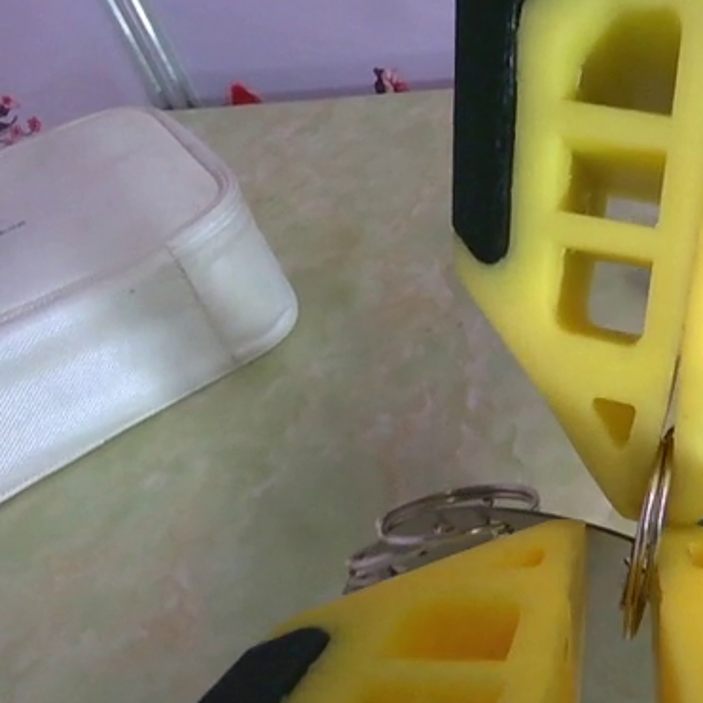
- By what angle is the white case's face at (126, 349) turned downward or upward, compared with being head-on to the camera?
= down by 28°
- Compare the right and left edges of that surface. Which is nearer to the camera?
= left
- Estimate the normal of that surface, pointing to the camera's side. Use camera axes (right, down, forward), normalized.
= x=0.43, y=0.46, z=-0.78
